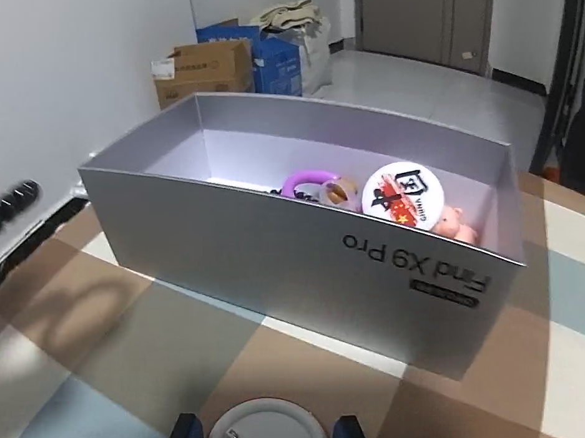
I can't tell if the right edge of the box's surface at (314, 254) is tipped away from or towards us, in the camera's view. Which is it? Towards us.
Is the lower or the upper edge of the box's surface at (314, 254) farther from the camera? The lower edge.
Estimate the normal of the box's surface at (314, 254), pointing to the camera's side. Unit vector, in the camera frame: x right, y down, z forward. (-0.41, 0.54, -0.74)
